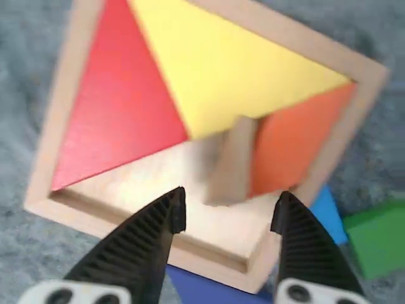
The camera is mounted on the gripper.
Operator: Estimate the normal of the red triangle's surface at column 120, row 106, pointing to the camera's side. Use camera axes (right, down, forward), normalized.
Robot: (-0.02, 0.30, -0.95)
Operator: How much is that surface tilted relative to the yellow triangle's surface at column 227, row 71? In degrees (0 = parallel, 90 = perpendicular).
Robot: 1 deg
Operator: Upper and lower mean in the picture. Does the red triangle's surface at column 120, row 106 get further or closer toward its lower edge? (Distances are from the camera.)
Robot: further
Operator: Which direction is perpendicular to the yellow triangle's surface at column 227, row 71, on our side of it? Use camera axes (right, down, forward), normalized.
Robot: (-0.01, 0.32, -0.95)
